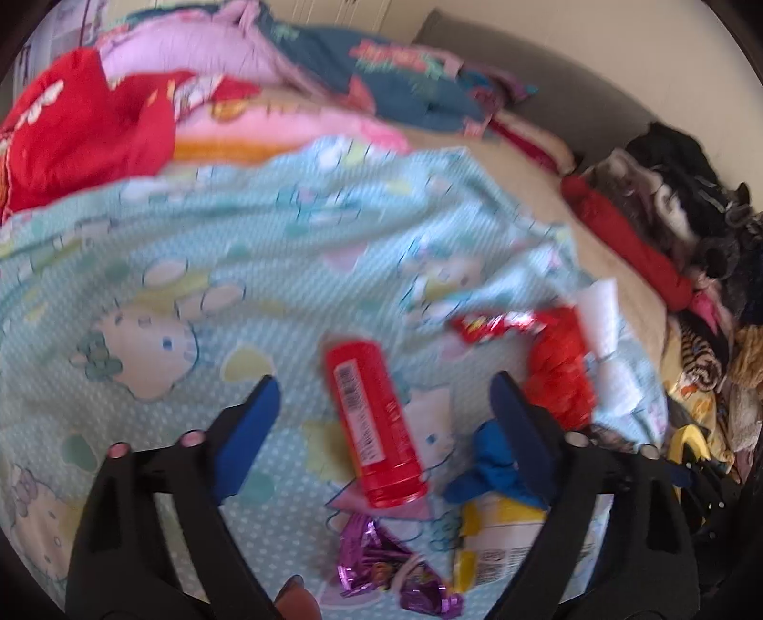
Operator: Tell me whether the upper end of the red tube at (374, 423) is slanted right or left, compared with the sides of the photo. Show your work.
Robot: Ends: upper (348, 339); lower (402, 505)
Result: Left
